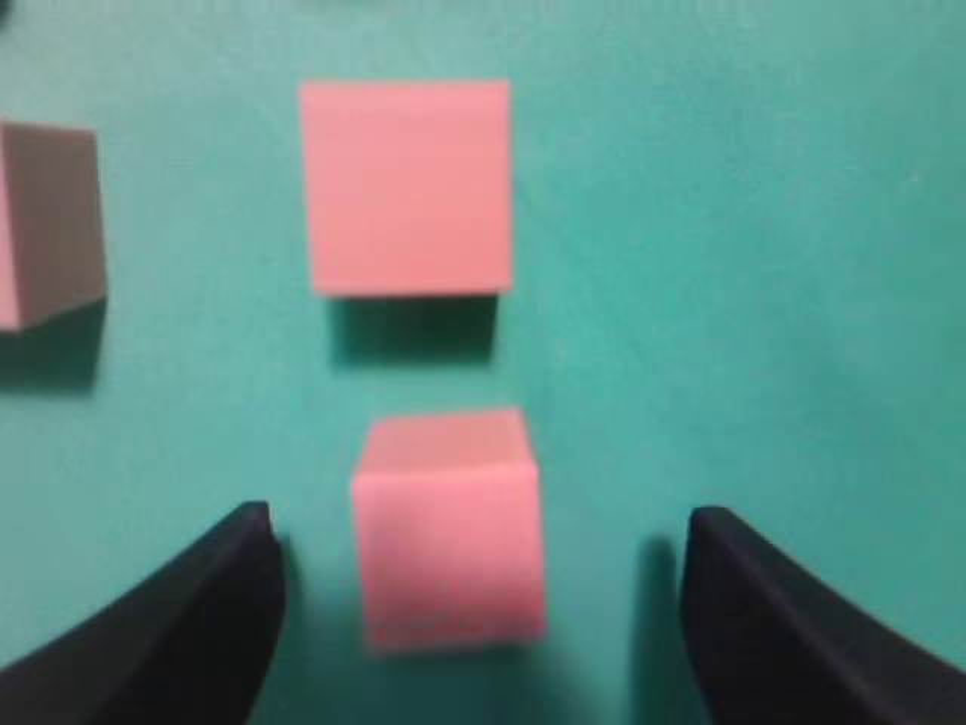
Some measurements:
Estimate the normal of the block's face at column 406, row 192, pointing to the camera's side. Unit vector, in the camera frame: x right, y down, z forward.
(0.03, 0.30, -0.95)
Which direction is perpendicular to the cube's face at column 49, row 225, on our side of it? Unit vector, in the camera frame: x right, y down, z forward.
(1.00, 0.03, 0.03)
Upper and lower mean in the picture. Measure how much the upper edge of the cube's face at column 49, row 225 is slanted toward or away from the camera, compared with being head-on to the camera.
0 deg
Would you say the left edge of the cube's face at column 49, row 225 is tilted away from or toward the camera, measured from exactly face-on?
Toward the camera
